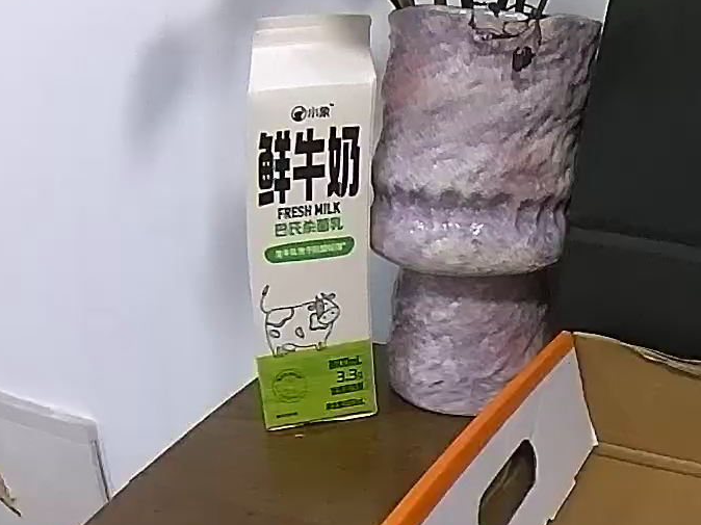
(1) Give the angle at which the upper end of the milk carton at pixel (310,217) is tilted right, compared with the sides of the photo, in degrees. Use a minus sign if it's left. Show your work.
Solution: Ends: upper (312,14); lower (329,421)
Result: -2
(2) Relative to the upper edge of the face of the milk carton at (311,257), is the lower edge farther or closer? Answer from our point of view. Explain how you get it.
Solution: Normal (right, down, forward): [0.13, 0.26, -0.96]
Result: farther
